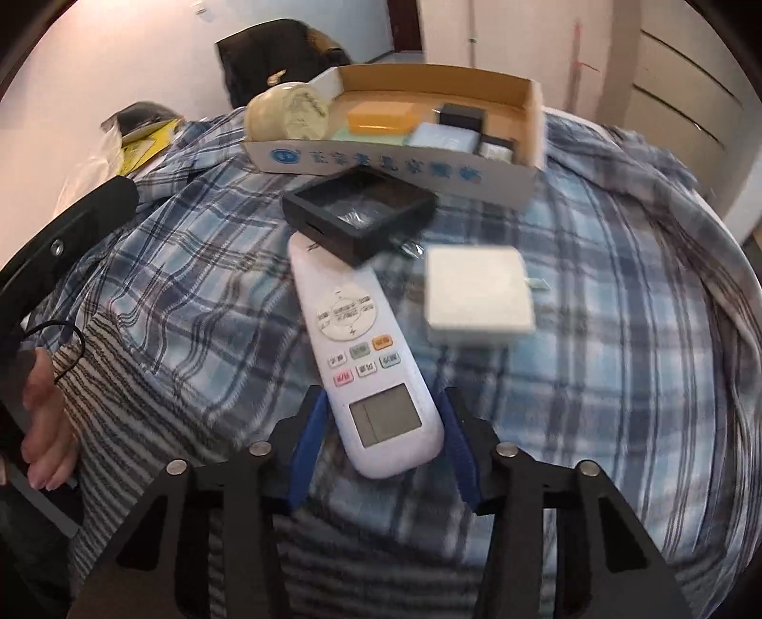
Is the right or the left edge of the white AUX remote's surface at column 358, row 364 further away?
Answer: Left
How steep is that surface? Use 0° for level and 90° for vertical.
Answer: 1 degree
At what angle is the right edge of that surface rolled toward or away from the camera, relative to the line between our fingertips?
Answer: 7 degrees toward
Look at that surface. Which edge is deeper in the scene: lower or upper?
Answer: Upper
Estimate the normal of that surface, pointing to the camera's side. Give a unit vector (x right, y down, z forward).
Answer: (-0.12, -0.48, -0.87)
